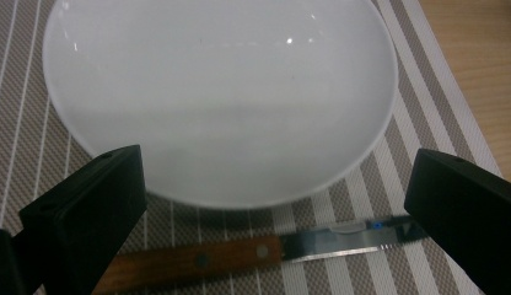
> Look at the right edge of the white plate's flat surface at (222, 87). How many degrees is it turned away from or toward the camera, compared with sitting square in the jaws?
Away by 7 degrees.
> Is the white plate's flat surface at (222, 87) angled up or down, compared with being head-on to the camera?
Up.
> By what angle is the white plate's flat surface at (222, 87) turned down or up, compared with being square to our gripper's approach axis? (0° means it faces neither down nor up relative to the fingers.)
Up by 39 degrees.
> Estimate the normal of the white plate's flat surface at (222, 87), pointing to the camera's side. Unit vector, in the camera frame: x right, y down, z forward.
(0.15, -0.36, -0.92)
